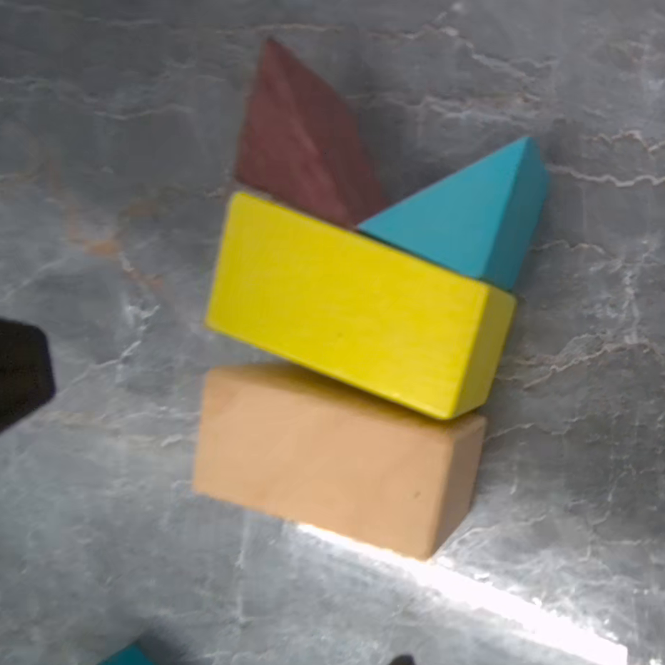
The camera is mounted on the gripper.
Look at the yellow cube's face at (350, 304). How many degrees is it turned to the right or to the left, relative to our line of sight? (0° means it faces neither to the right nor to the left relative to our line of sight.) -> left by 29 deg
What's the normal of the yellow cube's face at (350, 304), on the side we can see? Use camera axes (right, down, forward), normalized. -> (-0.51, 0.00, -0.86)
